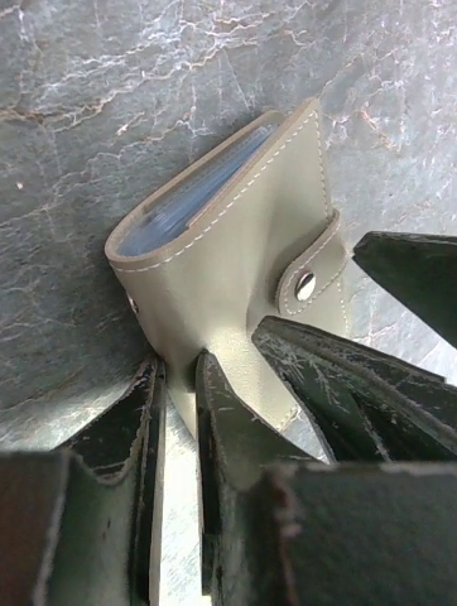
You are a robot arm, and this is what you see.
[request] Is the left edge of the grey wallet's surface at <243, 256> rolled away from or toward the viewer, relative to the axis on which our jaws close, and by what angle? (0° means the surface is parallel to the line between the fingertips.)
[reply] 48 deg toward
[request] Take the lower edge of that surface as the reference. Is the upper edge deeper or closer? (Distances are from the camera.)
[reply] closer
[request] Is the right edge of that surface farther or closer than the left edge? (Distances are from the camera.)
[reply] farther
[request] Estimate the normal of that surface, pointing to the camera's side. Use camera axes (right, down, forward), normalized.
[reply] x=0.79, y=0.33, z=-0.52
